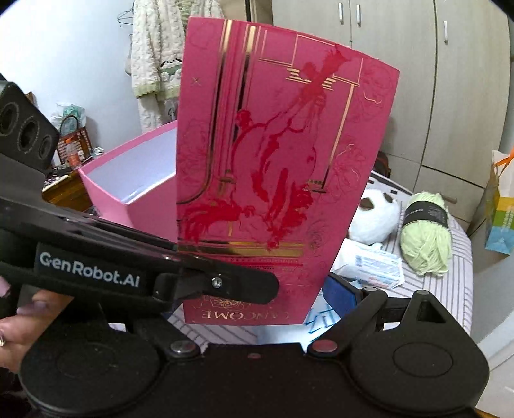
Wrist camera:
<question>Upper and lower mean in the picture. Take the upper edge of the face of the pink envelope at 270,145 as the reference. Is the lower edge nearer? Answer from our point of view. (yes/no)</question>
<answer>no</answer>
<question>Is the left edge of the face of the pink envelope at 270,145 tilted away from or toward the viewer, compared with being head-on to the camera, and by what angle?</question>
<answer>toward the viewer by 9°</answer>
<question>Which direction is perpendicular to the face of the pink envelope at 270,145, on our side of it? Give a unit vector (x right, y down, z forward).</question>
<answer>(0.10, 0.50, -0.86)</answer>
